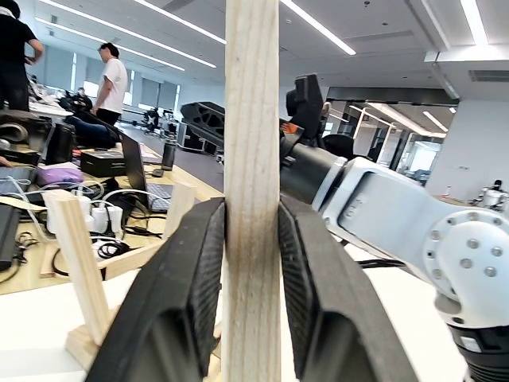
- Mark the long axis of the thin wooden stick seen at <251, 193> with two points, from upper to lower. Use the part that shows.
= <249, 0> and <253, 381>
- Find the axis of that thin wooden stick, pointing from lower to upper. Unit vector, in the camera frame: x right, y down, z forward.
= [-0.01, -1.00, -0.02]
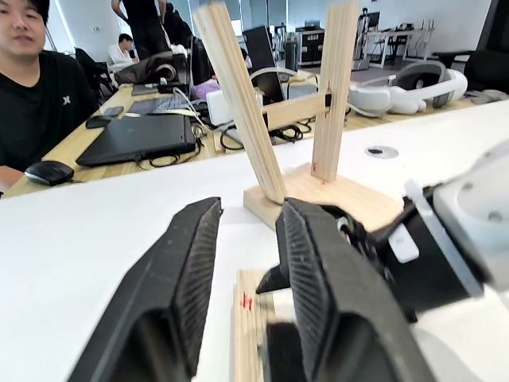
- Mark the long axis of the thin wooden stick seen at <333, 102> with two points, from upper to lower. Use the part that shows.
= <344, 2> and <324, 180>
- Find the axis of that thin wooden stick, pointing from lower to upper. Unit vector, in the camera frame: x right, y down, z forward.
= [0.01, -0.95, -0.32]
